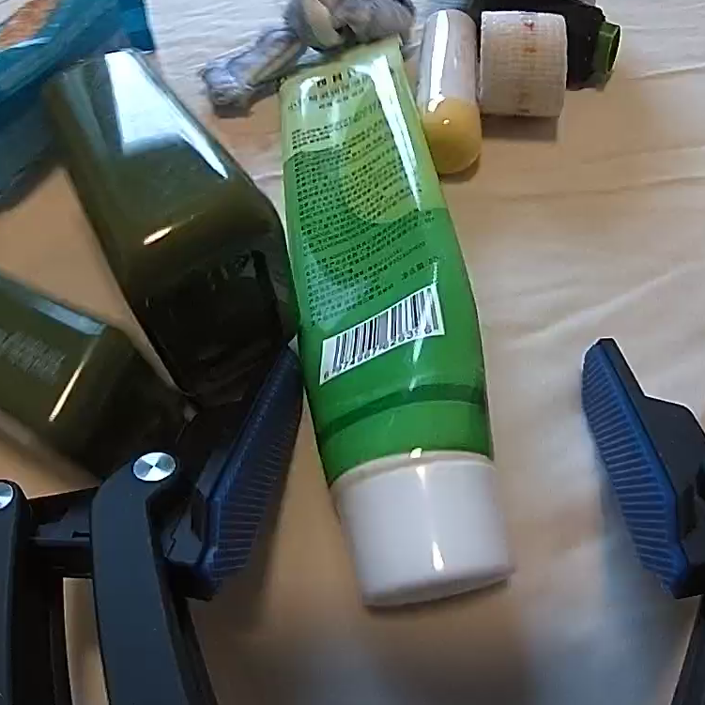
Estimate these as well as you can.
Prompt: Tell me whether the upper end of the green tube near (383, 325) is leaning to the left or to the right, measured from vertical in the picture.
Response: left

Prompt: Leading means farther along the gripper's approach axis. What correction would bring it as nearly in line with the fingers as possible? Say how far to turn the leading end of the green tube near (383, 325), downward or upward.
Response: turn it down by 30°

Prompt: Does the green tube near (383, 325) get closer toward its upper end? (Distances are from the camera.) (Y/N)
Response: N

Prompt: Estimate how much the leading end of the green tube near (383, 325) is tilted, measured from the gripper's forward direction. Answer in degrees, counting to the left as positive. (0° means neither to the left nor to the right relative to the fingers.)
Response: 13

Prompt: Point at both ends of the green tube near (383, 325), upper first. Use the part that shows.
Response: (341, 48) and (438, 598)

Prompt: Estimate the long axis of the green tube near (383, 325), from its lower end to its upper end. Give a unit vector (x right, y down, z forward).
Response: [-0.11, -0.85, 0.51]

